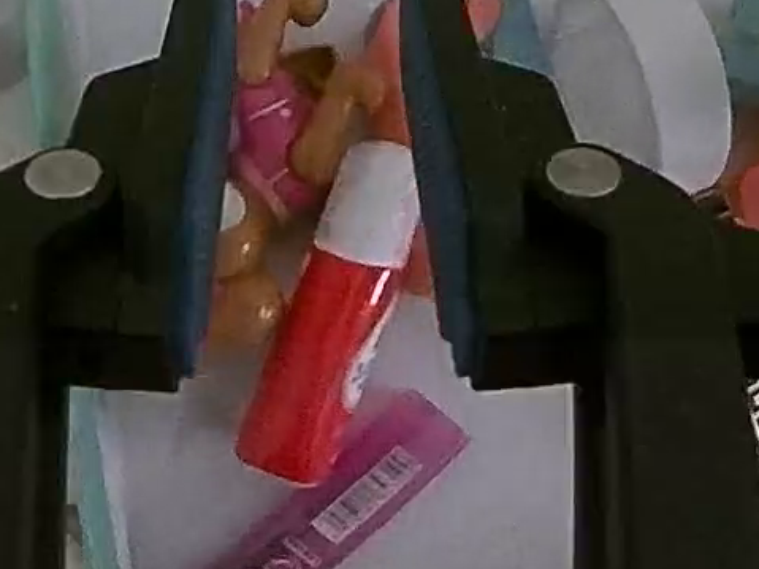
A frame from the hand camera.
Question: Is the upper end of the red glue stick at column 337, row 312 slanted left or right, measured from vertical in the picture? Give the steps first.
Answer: Ends: upper column 392, row 142; lower column 279, row 478
Result: Right.

